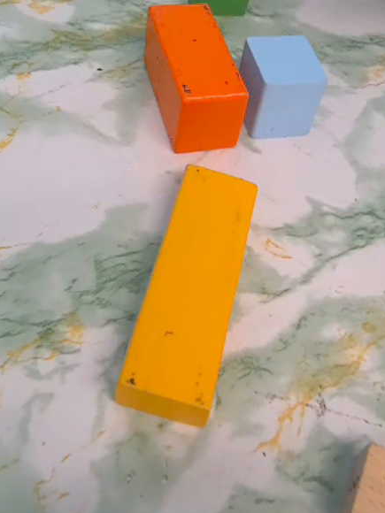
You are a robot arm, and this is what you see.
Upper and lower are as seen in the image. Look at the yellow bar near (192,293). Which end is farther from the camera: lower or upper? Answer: Upper.
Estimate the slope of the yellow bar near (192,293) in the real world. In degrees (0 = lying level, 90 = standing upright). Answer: 0 degrees.
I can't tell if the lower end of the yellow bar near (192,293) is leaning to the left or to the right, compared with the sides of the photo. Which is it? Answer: Left.
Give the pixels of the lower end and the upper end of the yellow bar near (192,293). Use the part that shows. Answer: (162,417) and (220,172)
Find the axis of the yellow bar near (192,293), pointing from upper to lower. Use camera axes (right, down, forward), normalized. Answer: x=-0.21, y=0.78, z=-0.59
